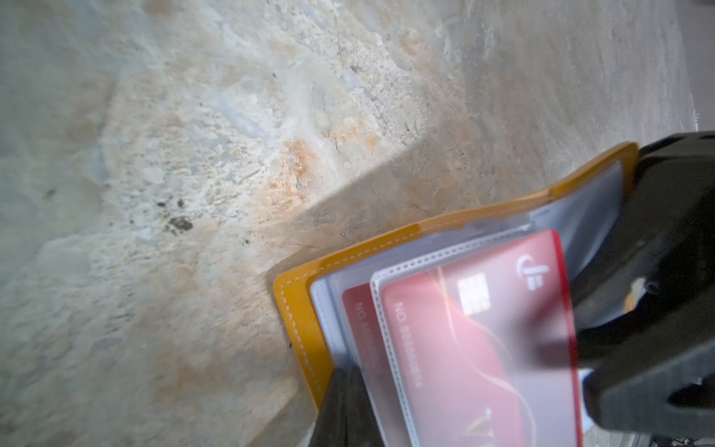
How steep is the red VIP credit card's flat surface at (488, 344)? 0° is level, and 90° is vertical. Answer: 27°
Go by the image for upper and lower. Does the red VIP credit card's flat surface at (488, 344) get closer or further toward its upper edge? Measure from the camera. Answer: closer
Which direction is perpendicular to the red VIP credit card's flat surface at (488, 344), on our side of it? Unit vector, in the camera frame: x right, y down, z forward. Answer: [0.07, 0.09, -0.99]
